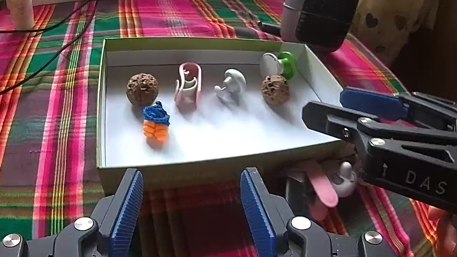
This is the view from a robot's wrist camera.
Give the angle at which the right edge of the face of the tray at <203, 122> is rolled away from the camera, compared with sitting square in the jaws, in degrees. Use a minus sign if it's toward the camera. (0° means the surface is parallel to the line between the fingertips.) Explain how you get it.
Normal (right, down, forward): (0.26, -0.62, -0.74)
Line between the fingertips: (0.99, 0.00, 0.16)
Result: 8
